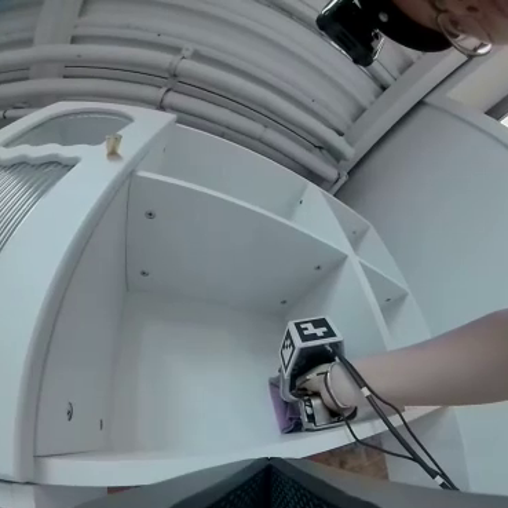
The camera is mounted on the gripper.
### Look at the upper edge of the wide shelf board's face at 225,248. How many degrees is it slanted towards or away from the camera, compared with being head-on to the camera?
39 degrees towards the camera.

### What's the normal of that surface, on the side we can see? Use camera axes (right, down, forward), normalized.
[0.10, 0.65, -0.75]

